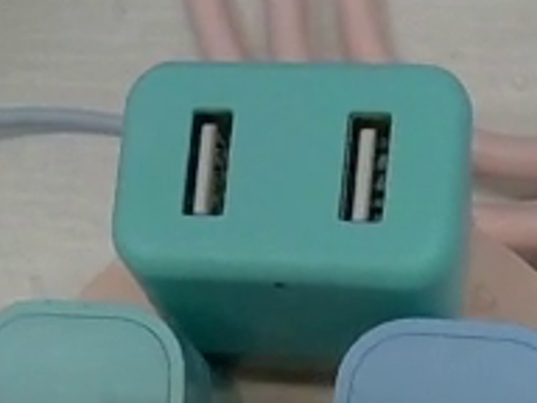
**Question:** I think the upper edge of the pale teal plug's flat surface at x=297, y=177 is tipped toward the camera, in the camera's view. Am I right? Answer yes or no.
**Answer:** No

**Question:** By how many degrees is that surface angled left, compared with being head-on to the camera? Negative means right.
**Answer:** 8

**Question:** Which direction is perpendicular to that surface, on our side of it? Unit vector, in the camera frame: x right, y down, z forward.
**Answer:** (-0.16, -0.36, -0.92)

